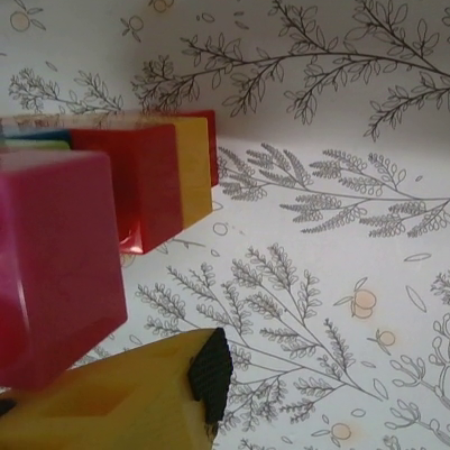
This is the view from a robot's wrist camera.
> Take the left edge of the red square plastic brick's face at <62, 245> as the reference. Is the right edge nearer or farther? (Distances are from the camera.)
Farther
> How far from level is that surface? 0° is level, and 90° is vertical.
86 degrees
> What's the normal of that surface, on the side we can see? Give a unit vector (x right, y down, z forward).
(0.92, -0.06, -0.39)
